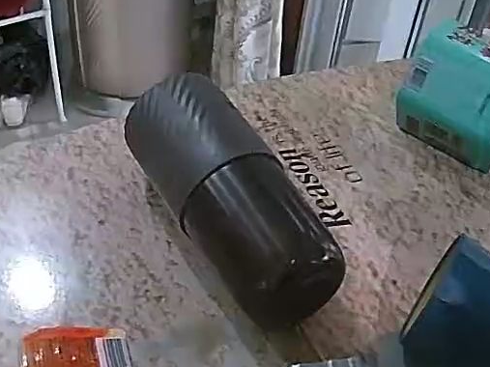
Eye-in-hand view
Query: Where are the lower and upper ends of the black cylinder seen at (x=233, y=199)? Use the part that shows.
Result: (x=313, y=313) and (x=153, y=86)
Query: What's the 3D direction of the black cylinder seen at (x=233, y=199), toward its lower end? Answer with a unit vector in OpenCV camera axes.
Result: x=0.50, y=0.69, z=-0.52
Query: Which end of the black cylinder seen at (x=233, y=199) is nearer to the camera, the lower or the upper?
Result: The lower end
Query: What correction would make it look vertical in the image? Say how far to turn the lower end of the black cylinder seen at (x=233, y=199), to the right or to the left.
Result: Turn it 35° to the left
